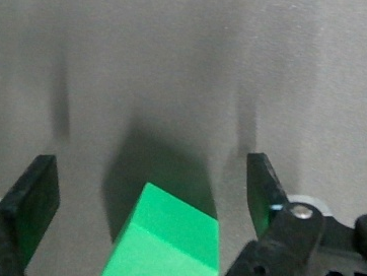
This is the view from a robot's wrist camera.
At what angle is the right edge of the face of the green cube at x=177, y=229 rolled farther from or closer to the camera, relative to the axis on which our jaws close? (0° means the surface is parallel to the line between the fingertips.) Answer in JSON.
{"direction": "farther", "degrees": 25}
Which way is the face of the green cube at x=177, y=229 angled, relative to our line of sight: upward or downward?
Up.
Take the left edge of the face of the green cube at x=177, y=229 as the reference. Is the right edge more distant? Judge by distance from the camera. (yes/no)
Yes.
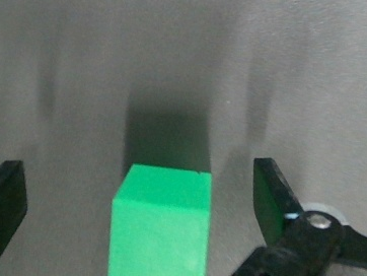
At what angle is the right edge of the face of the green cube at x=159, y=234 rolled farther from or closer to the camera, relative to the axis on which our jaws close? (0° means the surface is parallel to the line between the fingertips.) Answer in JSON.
{"direction": "closer", "degrees": 6}
